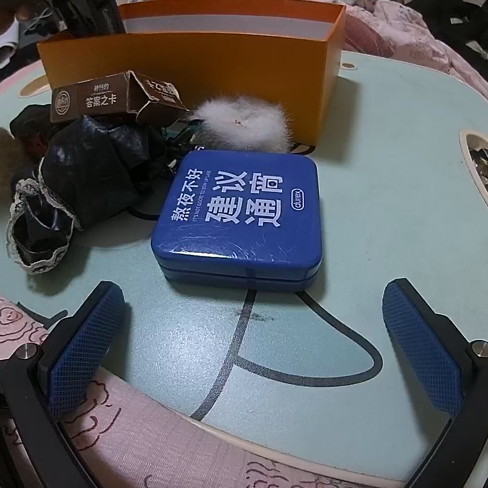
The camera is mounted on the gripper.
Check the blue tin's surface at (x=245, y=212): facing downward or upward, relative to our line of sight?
upward
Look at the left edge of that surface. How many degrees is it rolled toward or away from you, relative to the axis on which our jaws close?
0 degrees
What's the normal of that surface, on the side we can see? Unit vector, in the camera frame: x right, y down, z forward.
(-0.03, -0.52, -0.85)
